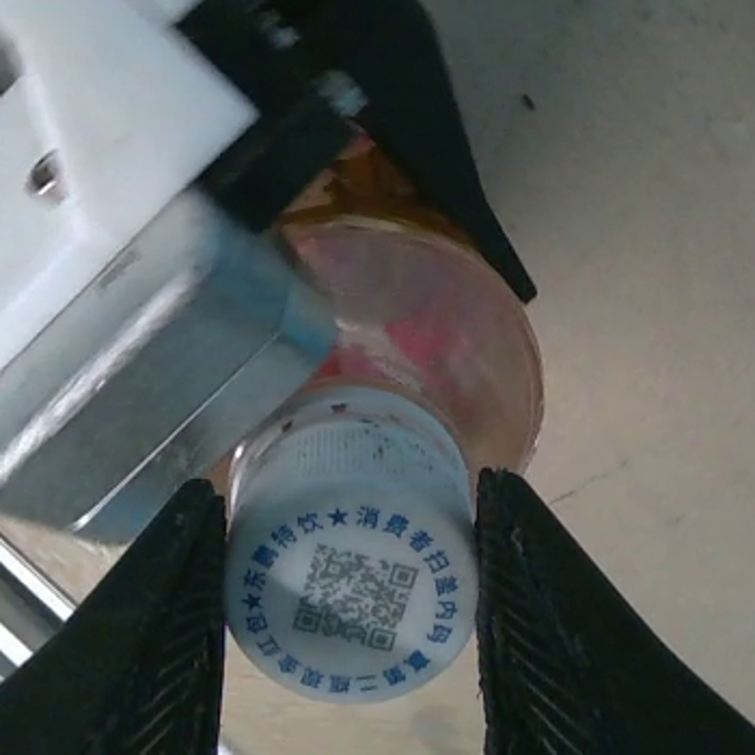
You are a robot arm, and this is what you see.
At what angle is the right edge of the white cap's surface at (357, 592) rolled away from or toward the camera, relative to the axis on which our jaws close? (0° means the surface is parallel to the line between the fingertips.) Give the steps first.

Normal (right, down, forward): x=0.09, y=0.35, z=-0.93
Line between the fingertips: x=1.00, y=-0.01, z=0.02
Result: away by 4 deg

